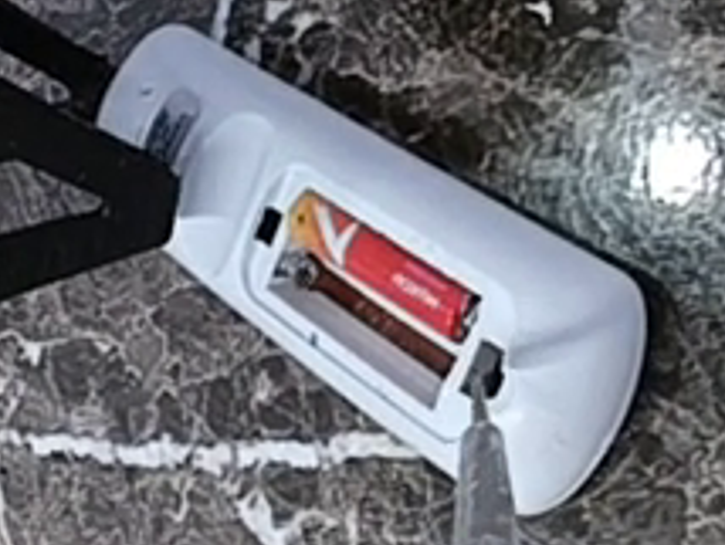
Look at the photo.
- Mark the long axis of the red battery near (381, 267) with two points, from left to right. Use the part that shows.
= (290, 209) and (473, 323)
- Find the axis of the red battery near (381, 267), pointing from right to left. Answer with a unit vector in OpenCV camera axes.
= [-0.67, -0.43, 0.60]
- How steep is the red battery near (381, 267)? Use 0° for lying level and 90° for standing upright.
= 0 degrees
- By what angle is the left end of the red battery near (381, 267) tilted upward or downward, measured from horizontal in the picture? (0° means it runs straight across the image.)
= 32 degrees up
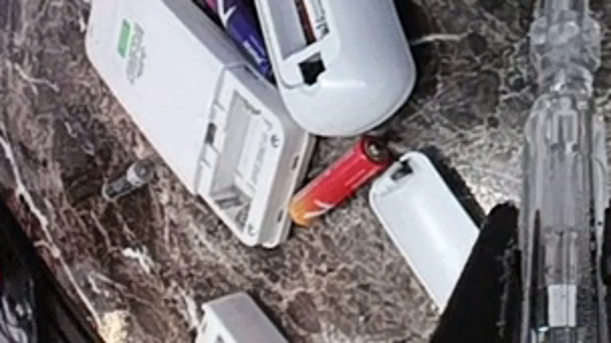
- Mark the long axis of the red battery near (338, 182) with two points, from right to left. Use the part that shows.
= (385, 146) and (291, 218)
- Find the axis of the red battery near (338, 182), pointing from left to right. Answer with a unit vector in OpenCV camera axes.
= [0.55, -0.45, -0.71]
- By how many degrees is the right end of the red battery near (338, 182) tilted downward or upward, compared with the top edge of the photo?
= 37 degrees up
